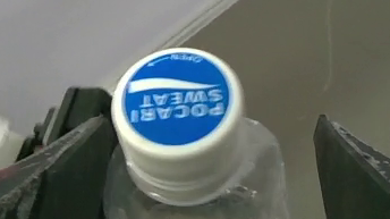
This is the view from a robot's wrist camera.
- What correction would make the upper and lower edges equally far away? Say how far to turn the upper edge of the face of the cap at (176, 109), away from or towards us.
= Turn it 27° towards us.
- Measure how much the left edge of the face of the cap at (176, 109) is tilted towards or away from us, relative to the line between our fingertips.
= 5° away.
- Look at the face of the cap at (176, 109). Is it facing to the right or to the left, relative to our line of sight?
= Left.
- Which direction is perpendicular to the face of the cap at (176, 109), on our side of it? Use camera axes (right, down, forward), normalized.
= (-0.13, -0.45, -0.89)
